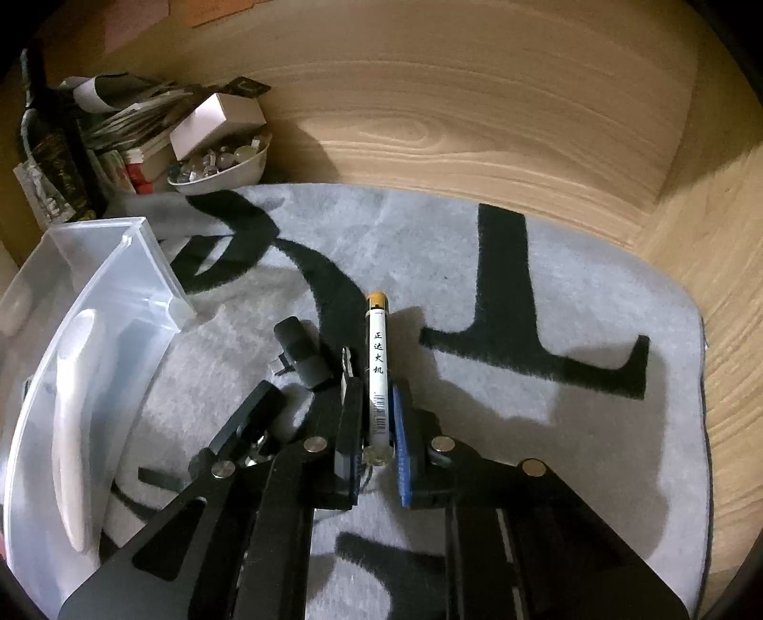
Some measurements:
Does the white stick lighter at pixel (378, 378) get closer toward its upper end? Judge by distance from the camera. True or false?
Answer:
false
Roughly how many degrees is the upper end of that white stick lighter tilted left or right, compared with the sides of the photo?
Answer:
left by 1°
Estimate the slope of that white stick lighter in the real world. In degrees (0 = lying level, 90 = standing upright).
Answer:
2°
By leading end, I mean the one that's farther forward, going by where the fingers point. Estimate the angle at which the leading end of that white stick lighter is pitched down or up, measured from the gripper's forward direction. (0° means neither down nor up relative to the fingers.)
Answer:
up by 42°
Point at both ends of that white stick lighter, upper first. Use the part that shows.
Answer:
(377, 292) and (379, 465)
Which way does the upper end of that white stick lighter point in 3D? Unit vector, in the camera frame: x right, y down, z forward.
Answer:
x=-0.02, y=-0.82, z=0.57
